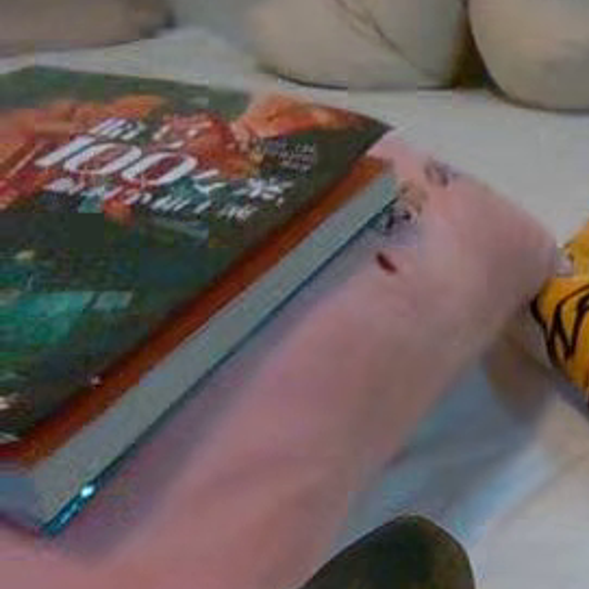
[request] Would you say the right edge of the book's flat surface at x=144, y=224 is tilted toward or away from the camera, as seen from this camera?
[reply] Toward
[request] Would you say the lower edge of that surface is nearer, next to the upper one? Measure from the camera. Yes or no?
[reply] Yes
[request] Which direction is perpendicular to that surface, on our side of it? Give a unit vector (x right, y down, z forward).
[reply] x=-0.10, y=-0.85, z=-0.52
